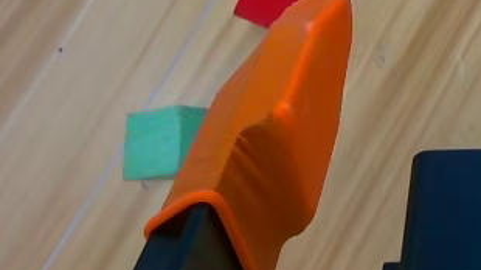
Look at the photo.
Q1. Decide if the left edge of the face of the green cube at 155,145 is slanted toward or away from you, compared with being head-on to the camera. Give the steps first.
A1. Normal (right, down, forward): [-0.62, -0.08, -0.78]
Result: Away

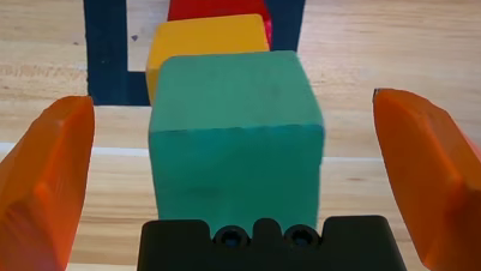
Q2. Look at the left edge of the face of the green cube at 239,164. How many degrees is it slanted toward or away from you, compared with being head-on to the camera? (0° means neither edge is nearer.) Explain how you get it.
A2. Normal (right, down, forward): [0.08, 0.53, -0.84]
Result: 5 degrees toward

